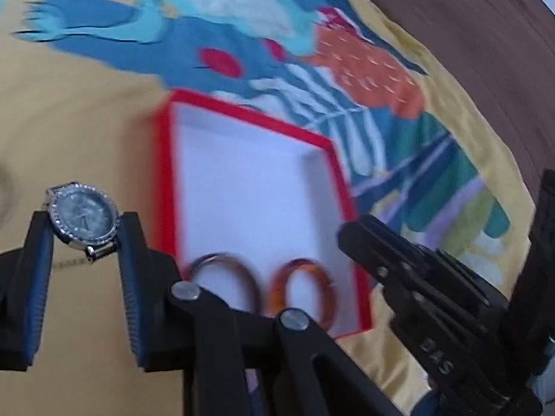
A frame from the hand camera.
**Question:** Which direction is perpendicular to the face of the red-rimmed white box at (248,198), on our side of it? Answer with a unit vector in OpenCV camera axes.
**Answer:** [0.64, -0.43, -0.64]

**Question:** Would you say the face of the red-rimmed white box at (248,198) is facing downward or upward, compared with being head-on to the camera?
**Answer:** Up

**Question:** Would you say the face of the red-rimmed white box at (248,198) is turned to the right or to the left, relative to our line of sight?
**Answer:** Right

